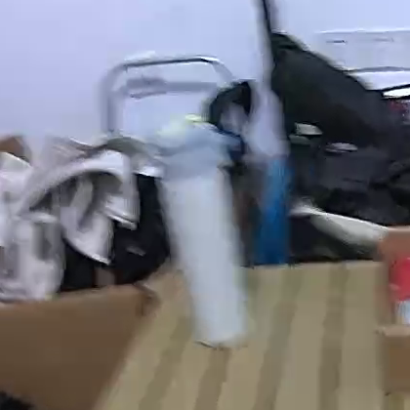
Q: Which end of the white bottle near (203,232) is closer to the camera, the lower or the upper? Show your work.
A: Ends: upper (184,118); lower (226,346)
Axis, lower to upper (right, down, forward): [-0.18, -0.93, -0.33]
Result: upper
